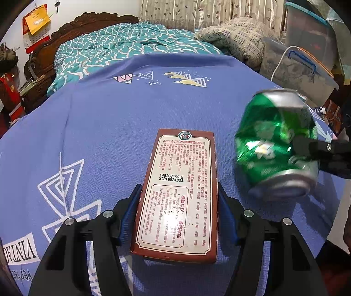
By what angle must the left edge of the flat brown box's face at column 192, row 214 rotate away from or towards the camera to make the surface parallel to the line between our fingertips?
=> turn it towards the camera by 5 degrees
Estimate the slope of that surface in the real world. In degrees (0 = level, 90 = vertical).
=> 9 degrees
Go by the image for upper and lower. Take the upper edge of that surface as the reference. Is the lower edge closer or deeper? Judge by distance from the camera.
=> closer
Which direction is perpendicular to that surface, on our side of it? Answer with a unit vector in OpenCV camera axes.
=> [-0.09, -0.73, -0.68]
